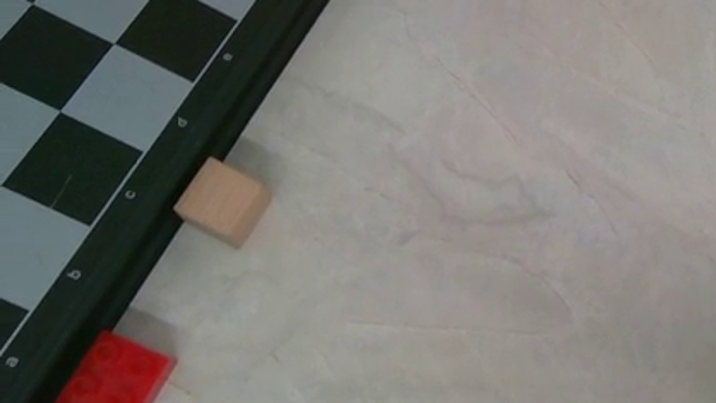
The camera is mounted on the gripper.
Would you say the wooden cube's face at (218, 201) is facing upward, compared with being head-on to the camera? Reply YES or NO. YES
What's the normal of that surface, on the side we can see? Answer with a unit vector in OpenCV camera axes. x=0.03, y=-0.22, z=-0.97
